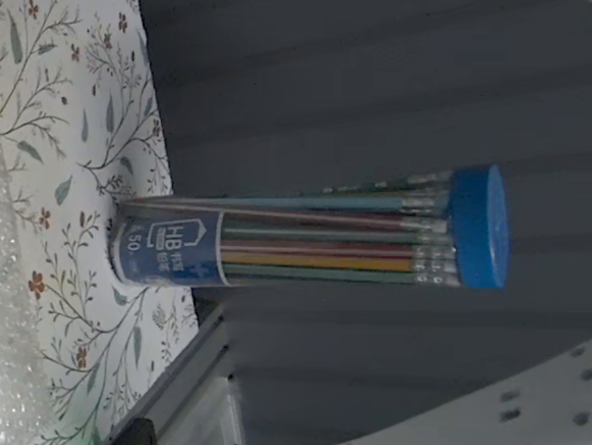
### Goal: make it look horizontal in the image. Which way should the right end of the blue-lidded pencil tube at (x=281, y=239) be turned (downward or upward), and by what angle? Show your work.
Ends: right (x=508, y=228); left (x=110, y=248)
Result: turn it 3 deg downward

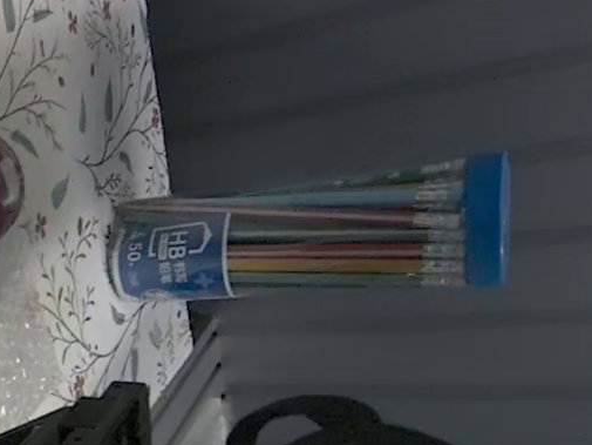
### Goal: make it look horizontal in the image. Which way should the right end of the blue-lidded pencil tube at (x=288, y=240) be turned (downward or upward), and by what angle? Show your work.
Ends: right (x=509, y=214); left (x=110, y=260)
Result: turn it 7 deg downward

